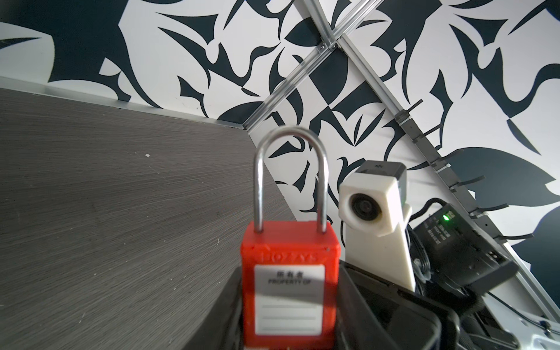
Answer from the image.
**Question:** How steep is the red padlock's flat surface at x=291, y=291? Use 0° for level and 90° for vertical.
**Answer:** 72 deg

